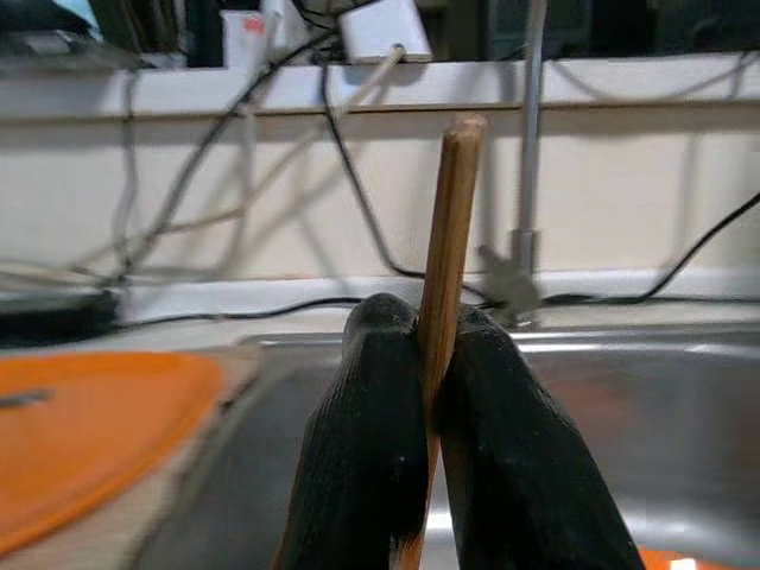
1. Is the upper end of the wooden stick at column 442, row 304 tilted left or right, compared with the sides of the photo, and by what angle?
right by 6 deg
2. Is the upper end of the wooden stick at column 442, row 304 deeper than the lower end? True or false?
false
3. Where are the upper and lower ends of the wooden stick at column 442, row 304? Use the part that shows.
column 460, row 113 and column 422, row 500
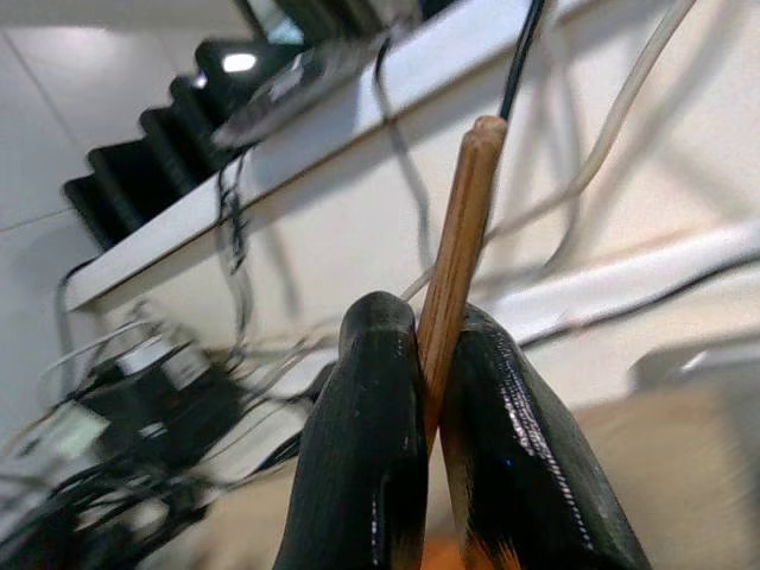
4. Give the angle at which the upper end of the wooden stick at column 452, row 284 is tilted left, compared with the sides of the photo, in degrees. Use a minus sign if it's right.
-12
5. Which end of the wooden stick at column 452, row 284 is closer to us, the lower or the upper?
upper
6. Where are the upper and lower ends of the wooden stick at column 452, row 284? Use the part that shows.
column 487, row 115 and column 416, row 450
